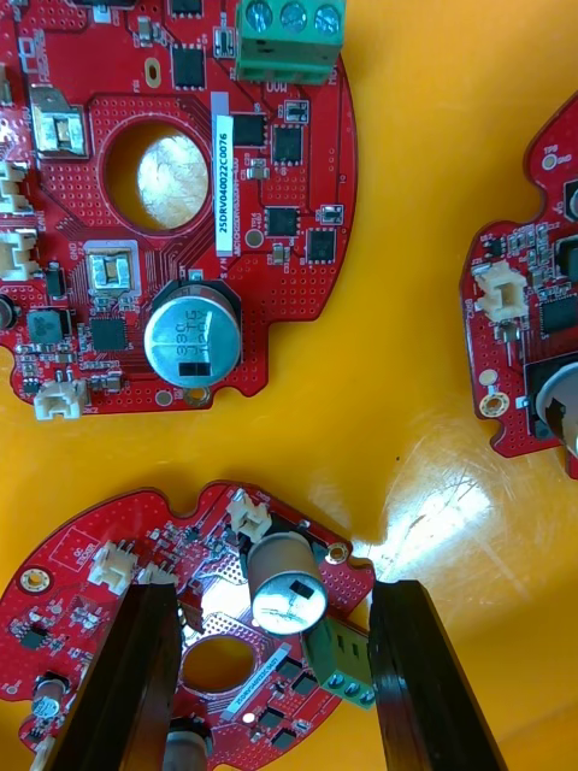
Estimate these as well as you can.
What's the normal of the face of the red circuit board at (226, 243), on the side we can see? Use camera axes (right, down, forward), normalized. [0.15, 0.34, -0.93]
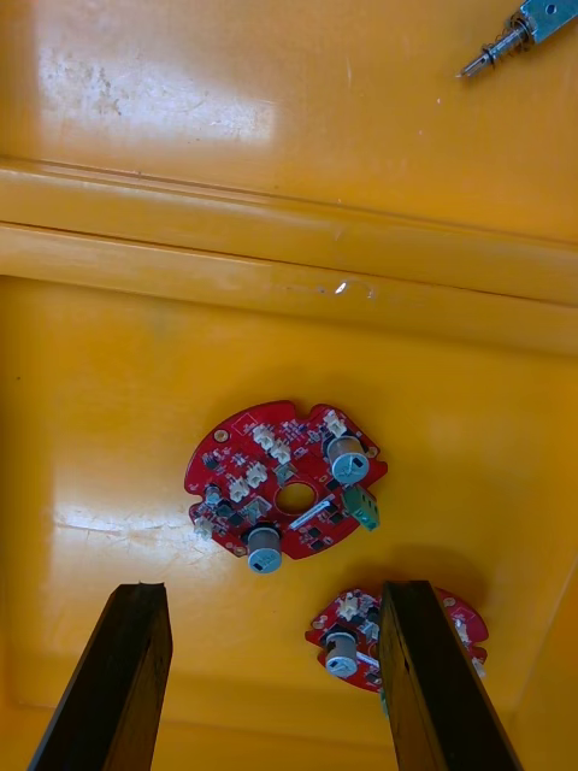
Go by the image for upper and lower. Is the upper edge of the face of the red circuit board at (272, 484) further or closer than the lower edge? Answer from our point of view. Closer
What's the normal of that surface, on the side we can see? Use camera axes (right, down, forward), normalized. [0.11, 0.44, -0.89]
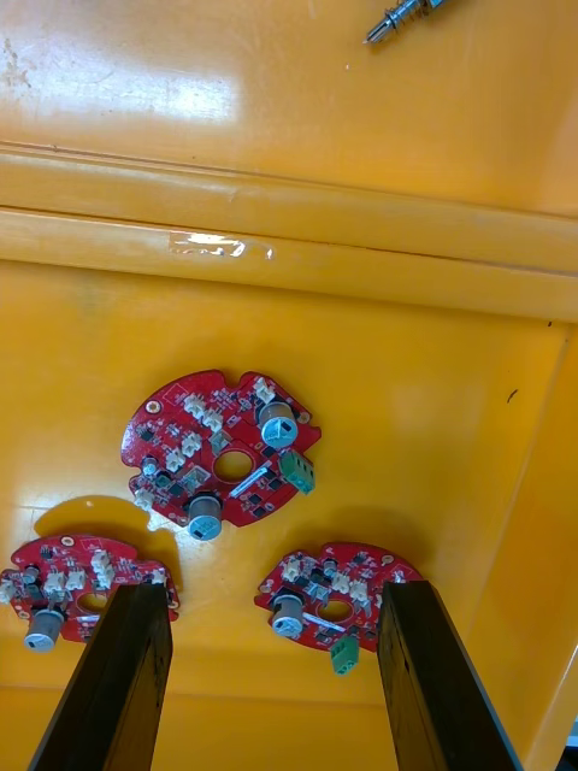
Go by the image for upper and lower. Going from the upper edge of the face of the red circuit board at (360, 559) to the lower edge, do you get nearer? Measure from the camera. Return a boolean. False
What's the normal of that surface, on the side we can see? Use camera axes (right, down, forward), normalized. [-0.03, 0.48, -0.88]
